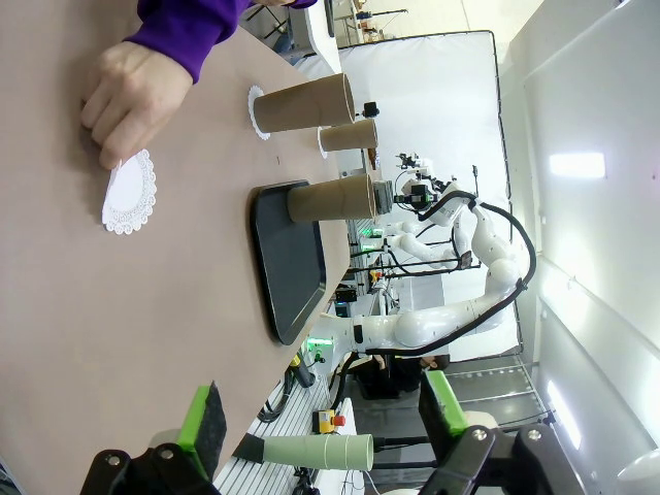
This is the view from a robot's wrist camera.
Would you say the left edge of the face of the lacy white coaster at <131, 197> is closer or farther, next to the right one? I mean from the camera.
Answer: closer
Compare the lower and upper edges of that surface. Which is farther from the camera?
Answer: the upper edge
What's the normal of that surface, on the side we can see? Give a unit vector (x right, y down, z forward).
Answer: x=0.97, y=-0.10, z=-0.24
